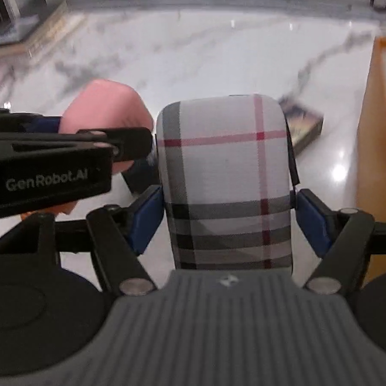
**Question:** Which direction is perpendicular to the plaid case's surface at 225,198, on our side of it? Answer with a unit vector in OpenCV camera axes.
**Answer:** [-0.12, 0.18, -0.98]

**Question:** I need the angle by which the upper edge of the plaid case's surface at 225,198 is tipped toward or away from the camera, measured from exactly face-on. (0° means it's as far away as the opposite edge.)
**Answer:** 11 degrees toward the camera.

